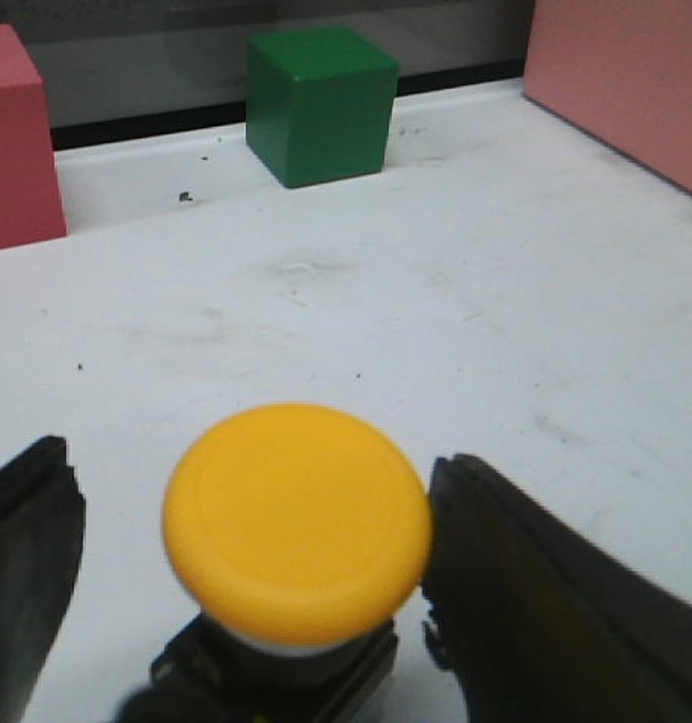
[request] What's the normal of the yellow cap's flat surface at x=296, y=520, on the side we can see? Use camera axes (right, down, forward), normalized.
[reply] x=0.10, y=-0.70, z=-0.70
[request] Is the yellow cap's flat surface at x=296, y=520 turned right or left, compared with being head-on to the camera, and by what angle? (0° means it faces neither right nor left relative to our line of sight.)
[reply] 4° right.
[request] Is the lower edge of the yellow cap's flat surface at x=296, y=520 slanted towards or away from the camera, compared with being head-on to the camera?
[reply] Towards.
